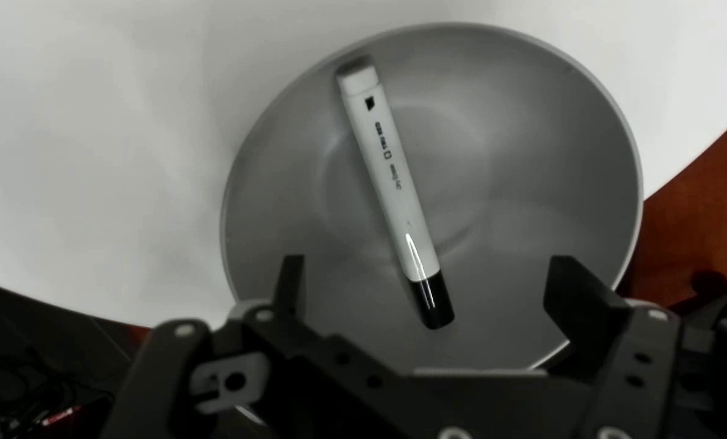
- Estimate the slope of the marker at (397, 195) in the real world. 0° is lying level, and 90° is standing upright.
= 7 degrees
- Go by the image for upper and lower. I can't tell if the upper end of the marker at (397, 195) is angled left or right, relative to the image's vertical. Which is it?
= left
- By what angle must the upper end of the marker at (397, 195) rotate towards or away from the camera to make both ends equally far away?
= turn it 34 degrees away from the camera
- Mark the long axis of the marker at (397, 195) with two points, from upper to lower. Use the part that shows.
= (352, 63) and (442, 326)
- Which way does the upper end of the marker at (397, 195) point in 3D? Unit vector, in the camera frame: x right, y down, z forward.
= x=-0.32, y=-0.79, z=-0.53
